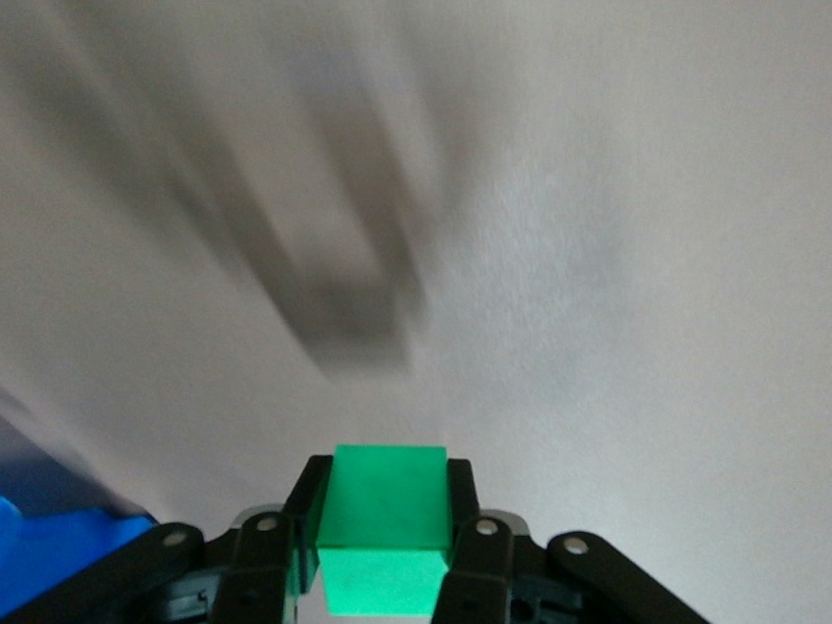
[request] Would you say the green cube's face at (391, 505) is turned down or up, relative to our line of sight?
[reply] up
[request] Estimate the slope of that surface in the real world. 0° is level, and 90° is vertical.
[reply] 86 degrees
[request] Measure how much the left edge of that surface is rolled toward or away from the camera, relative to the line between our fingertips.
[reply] 2 degrees toward the camera
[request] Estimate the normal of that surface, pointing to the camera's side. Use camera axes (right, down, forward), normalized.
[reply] [0.01, -0.84, -0.54]
